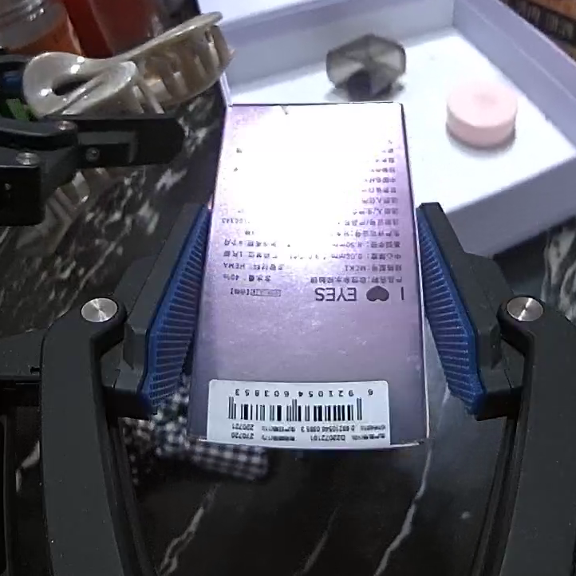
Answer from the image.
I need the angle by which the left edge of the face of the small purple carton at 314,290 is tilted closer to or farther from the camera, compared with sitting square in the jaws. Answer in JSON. {"direction": "farther", "degrees": 1}
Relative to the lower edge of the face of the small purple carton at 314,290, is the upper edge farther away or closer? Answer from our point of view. farther away
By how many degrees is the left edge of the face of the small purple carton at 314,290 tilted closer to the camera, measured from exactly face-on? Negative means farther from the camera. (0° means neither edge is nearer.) -1
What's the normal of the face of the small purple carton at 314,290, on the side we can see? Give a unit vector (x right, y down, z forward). x=-0.06, y=-0.28, z=-0.96
